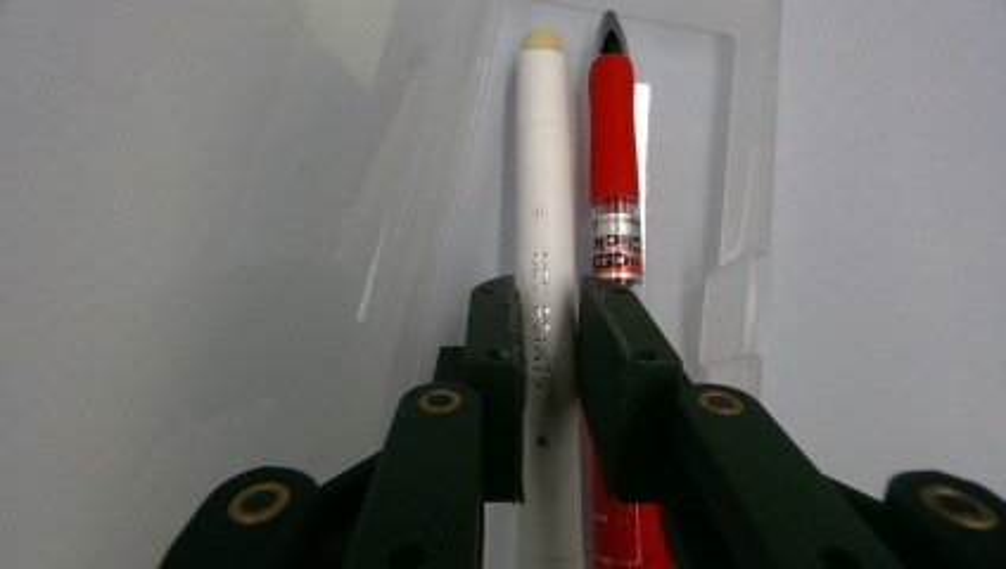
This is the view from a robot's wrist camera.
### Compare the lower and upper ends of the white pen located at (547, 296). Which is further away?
The upper end

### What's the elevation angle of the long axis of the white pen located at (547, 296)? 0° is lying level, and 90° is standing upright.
0°

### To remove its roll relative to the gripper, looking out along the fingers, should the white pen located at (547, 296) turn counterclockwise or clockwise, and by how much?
0°

